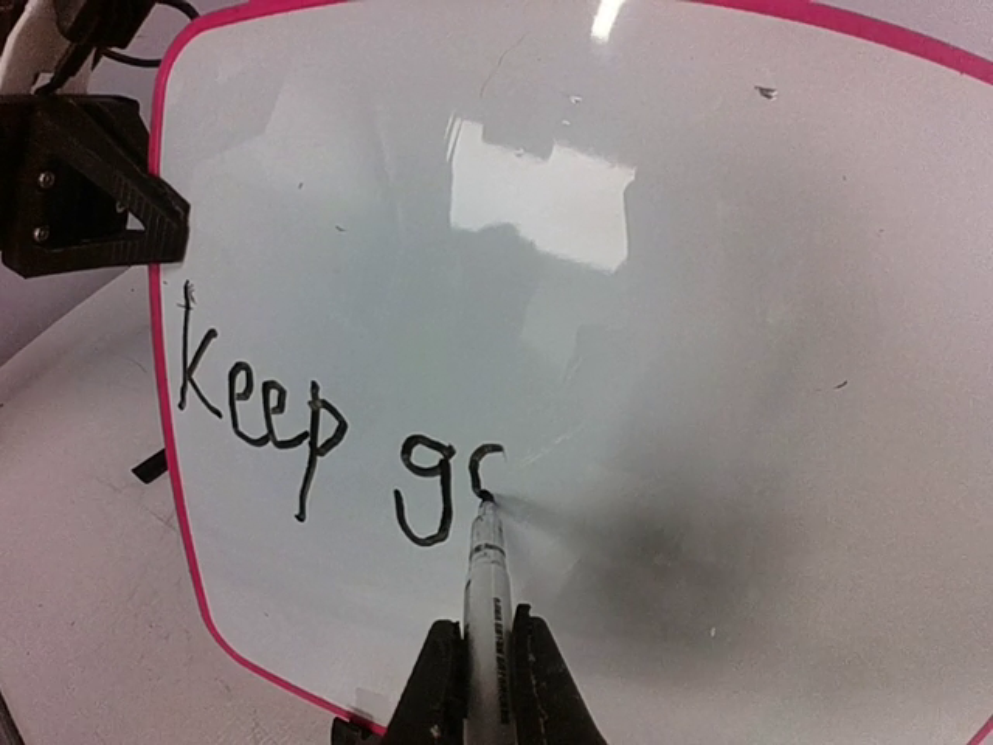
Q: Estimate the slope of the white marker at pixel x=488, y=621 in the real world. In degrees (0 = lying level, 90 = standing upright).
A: 33°
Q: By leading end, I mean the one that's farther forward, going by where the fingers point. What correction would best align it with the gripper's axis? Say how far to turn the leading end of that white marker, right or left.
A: turn it left by 1°
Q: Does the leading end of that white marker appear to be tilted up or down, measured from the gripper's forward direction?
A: down
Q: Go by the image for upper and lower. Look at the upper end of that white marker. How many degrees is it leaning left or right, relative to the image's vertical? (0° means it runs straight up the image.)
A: 0°
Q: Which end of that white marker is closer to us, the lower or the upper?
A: lower
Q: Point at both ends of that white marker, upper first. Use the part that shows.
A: x=489, y=498 and x=488, y=744
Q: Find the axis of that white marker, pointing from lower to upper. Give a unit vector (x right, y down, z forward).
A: x=-0.01, y=-0.22, z=0.97
